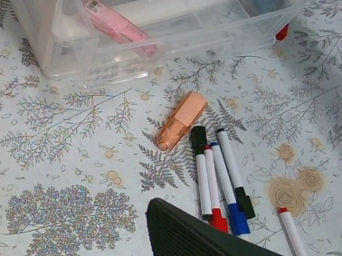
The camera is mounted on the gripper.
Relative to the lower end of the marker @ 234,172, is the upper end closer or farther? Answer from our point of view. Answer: Farther
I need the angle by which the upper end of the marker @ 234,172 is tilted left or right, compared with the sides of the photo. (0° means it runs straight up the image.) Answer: 18° left
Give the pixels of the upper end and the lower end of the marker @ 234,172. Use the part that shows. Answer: 220,128 and 248,218
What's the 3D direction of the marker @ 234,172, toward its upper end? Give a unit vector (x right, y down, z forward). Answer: [-0.23, -0.88, 0.43]
